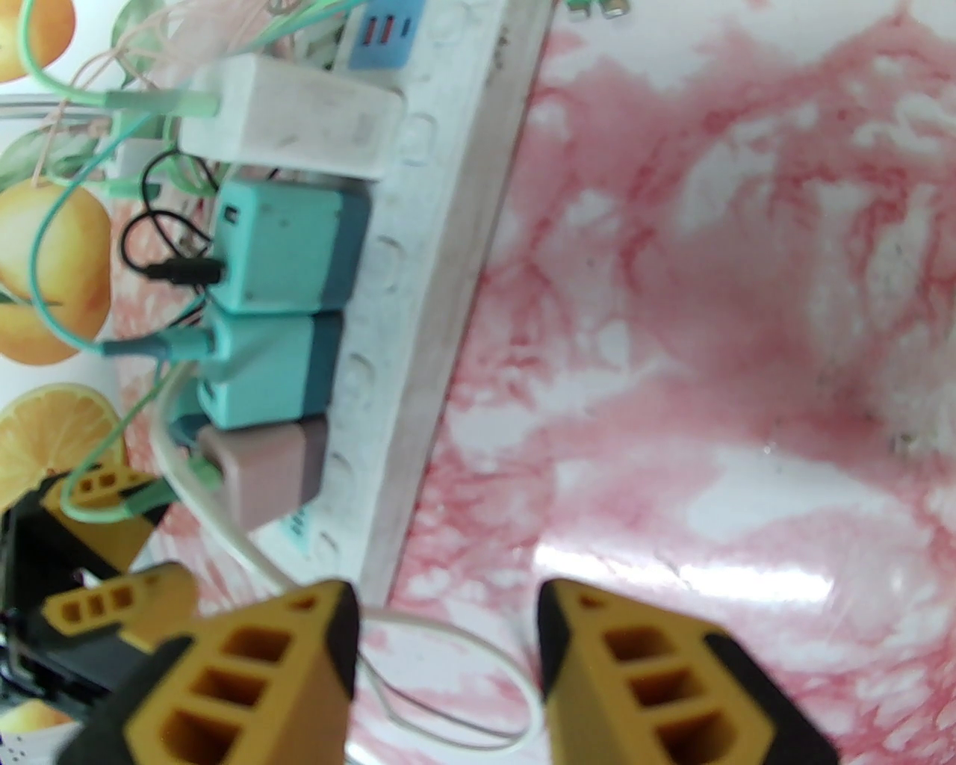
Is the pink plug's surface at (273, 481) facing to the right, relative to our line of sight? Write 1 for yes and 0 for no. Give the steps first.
Normal (right, down, forward): (0.84, 0.36, -0.41)
Result: 1
